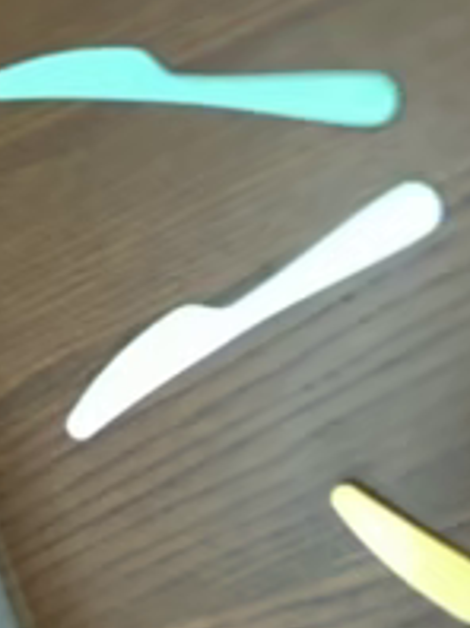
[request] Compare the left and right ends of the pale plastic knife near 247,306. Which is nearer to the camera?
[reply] right
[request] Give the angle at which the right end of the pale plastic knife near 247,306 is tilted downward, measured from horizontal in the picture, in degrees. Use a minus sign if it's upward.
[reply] -30
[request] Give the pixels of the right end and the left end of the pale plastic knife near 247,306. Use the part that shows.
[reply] 439,197 and 57,414
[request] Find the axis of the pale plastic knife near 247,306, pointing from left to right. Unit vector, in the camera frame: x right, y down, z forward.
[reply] x=0.85, y=-0.48, z=-0.21
